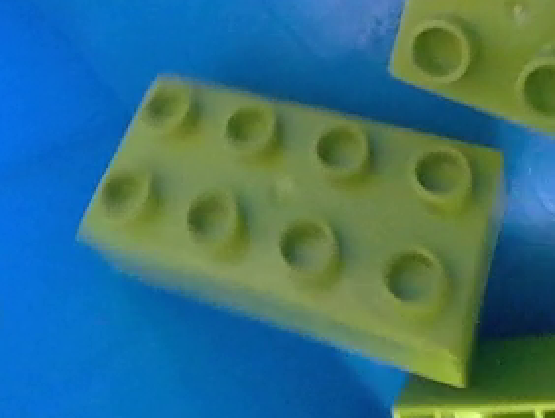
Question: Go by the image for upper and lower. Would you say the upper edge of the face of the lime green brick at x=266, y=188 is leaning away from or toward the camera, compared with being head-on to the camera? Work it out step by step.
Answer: Normal (right, down, forward): x=-0.24, y=-0.23, z=-0.94
Result: Away

